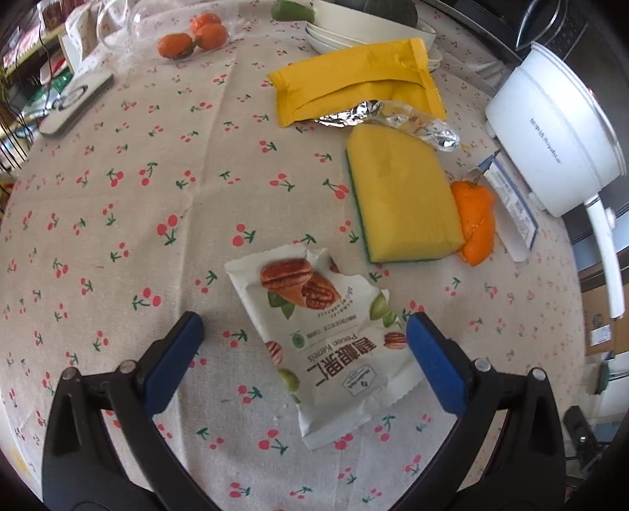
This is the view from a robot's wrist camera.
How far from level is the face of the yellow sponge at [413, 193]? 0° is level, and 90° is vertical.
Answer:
2 degrees.
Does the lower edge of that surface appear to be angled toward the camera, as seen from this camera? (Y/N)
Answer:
Y
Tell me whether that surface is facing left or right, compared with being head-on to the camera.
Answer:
Right.
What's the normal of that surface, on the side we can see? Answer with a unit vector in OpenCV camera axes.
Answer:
x=0.19, y=-0.29, z=-0.94
